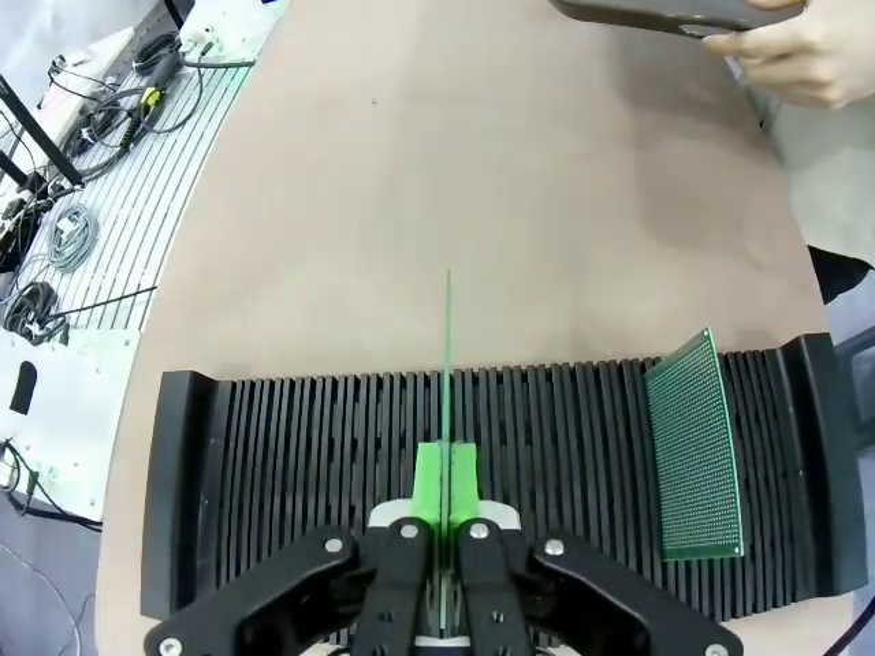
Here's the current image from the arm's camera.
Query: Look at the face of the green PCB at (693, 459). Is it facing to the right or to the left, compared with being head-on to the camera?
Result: To the left.
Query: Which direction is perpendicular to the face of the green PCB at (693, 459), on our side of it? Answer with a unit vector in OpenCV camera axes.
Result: x=-1.00, y=-0.04, z=-0.08
